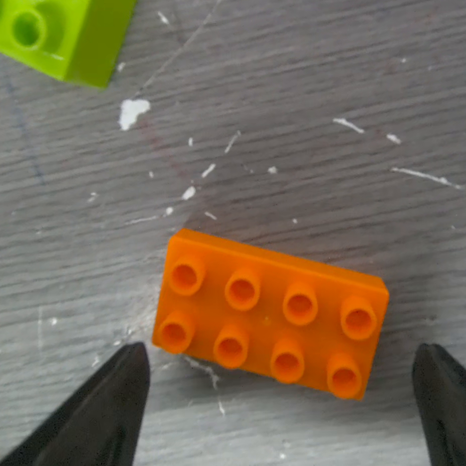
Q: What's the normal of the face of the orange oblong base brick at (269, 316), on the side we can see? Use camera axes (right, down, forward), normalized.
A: (-0.19, 0.21, -0.96)
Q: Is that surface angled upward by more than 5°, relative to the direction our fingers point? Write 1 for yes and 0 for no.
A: 1
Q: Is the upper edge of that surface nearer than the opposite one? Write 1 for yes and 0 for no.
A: 1
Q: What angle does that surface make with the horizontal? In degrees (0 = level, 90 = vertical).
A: 5°.
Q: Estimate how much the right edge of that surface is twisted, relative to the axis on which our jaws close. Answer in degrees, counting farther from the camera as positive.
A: -1
